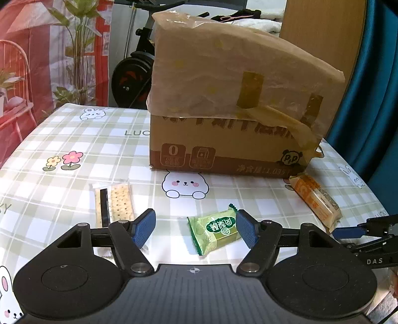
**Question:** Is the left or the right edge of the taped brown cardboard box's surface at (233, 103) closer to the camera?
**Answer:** Left.

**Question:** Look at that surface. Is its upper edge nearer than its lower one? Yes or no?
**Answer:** Yes.

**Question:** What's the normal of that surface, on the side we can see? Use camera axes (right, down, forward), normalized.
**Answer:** [0.08, 0.63, -0.77]

